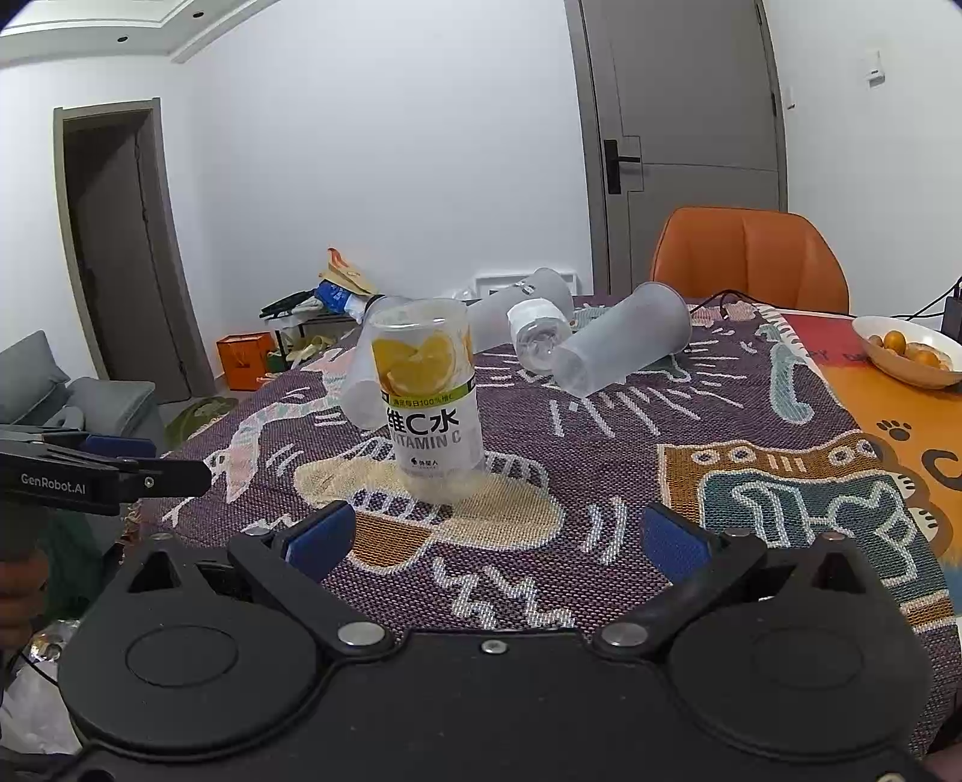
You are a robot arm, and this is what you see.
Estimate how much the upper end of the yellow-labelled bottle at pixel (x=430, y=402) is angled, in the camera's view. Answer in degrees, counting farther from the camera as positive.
-27
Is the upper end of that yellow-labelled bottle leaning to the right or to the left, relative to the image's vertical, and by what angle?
10 degrees left
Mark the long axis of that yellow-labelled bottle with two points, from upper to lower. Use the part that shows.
(x=414, y=300) and (x=449, y=503)
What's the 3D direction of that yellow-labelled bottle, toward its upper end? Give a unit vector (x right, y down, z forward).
(-0.11, -0.90, -0.42)
